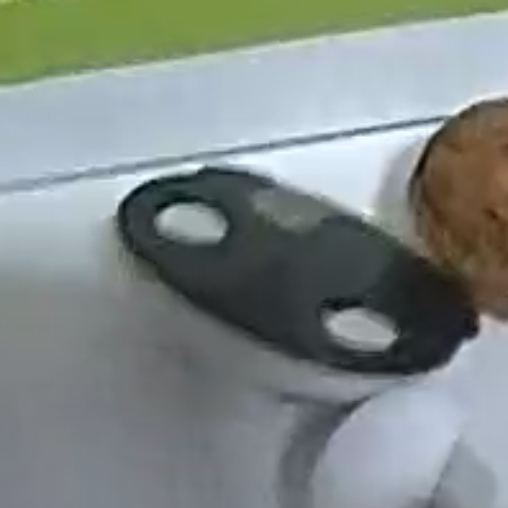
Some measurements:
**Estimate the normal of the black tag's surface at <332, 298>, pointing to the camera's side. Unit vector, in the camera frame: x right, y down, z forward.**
[0.25, -0.76, -0.60]

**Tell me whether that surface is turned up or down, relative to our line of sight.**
Up.

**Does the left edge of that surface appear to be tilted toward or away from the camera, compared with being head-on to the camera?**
Toward the camera.

